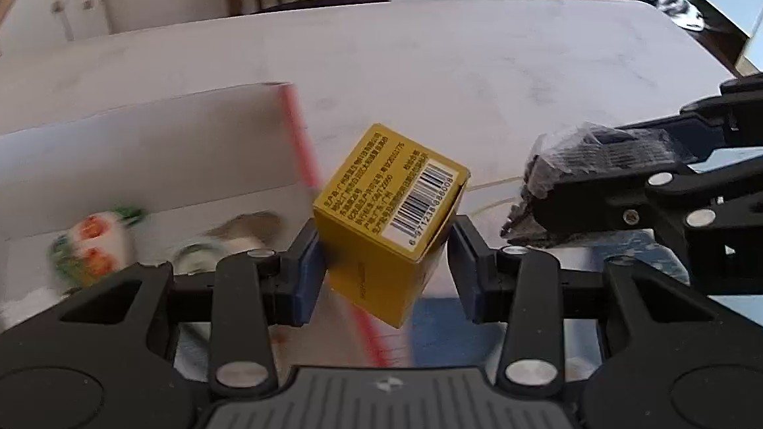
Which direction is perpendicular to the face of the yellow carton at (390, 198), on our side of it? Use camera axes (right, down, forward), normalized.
x=0.06, y=-0.42, z=-0.91
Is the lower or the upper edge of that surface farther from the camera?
the upper edge
